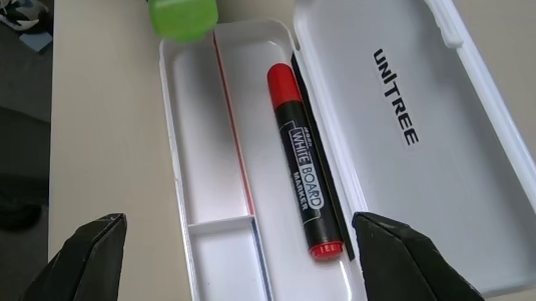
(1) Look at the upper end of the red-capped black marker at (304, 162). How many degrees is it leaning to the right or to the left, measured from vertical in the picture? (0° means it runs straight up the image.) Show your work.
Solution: Ends: upper (279, 63); lower (327, 259)
Result: 14 degrees left.
